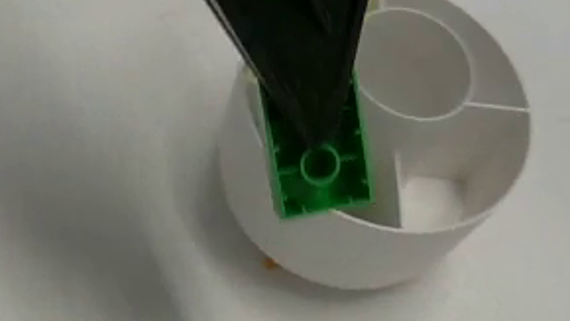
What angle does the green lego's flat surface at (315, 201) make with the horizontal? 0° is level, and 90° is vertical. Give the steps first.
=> Normal (right, down, forward): x=0.10, y=0.10, z=-0.99
Up: x=0.25, y=-0.52, z=-0.82
Result: 39 deg
